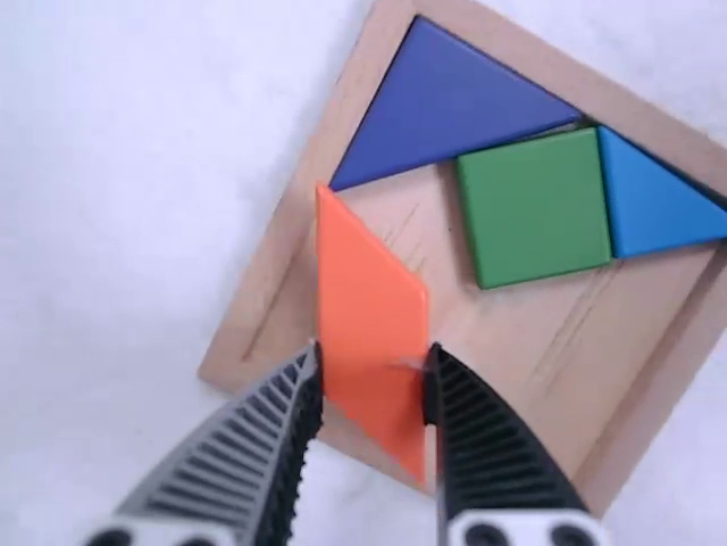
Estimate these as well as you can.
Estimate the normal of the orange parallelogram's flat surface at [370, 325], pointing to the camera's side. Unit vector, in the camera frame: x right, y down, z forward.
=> x=-0.08, y=0.21, z=-0.97
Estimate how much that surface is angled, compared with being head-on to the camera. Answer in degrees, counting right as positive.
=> -4
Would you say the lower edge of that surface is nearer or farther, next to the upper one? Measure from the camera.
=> farther
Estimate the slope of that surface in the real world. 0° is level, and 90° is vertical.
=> 5°
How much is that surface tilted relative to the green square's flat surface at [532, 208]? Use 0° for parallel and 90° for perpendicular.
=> 7°
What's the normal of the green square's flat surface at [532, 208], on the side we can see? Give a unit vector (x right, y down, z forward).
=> x=-0.01, y=0.12, z=-0.99
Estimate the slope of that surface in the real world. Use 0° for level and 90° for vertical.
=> 2°
